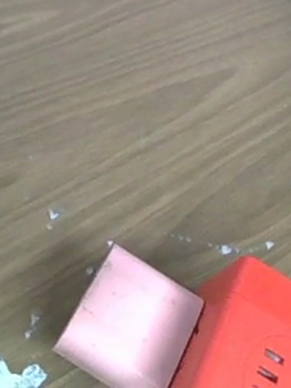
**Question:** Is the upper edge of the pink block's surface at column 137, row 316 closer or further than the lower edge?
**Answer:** further

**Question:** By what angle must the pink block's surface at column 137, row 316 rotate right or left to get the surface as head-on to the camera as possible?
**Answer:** turn it left by 14 degrees

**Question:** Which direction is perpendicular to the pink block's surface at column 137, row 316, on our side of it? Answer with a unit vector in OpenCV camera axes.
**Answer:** (0.26, -0.35, -0.90)

